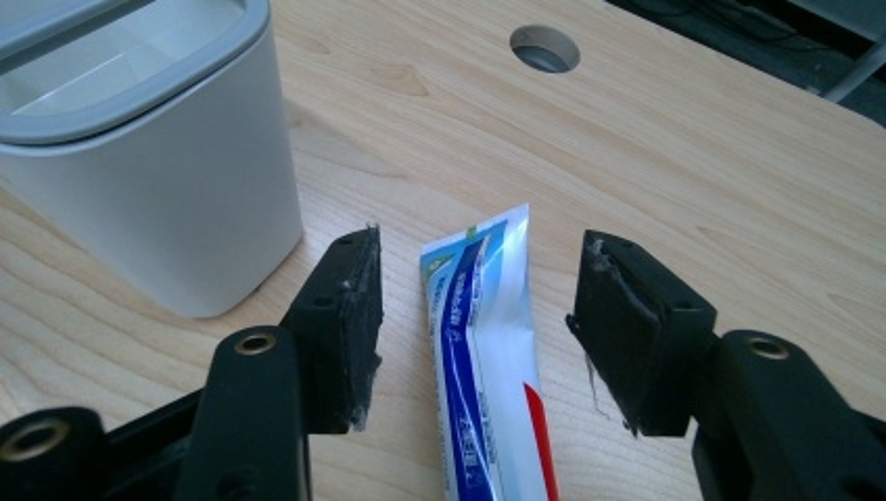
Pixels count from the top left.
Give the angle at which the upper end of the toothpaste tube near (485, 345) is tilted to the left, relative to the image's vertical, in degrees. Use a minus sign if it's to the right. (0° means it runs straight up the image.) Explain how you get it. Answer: Ends: upper (479, 208); lower (491, 500)
Result: 2
